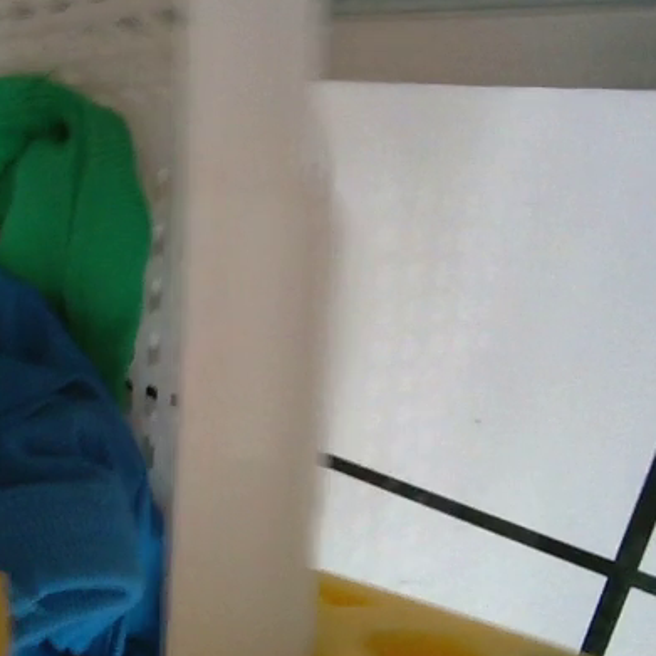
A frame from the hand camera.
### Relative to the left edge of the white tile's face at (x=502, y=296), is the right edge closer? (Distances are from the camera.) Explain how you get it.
Normal (right, down, forward): [-0.38, 0.08, -0.92]
Result: Yes

